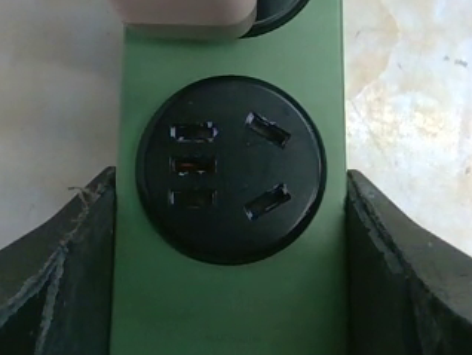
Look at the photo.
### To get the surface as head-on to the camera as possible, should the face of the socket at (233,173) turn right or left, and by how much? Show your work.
Normal (right, down, forward): (-0.01, -0.14, -0.99)
Result: Turn it 1 degree right

